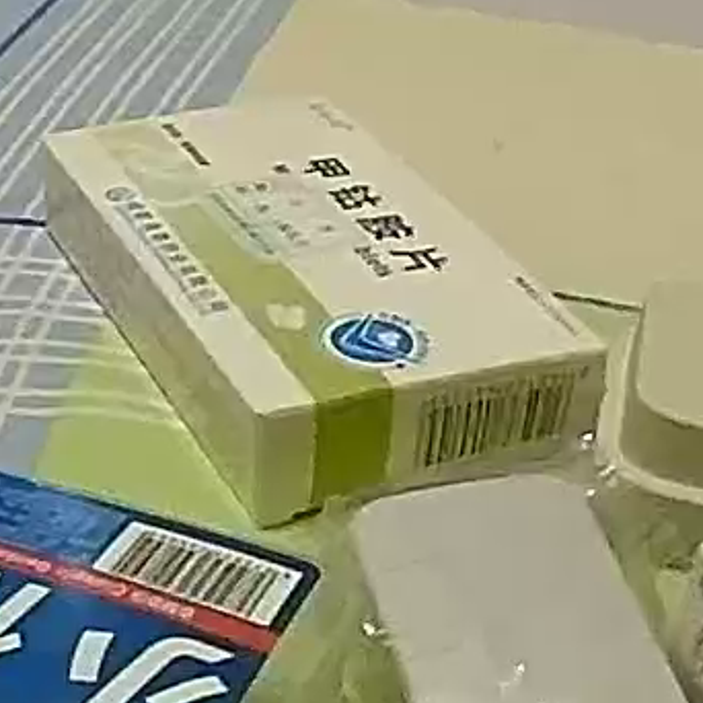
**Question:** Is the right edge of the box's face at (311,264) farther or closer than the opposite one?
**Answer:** Farther.

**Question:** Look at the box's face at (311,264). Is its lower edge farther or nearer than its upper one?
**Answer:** Nearer.

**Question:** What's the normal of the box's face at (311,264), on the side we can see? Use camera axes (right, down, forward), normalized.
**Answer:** [0.09, -0.83, -0.55]

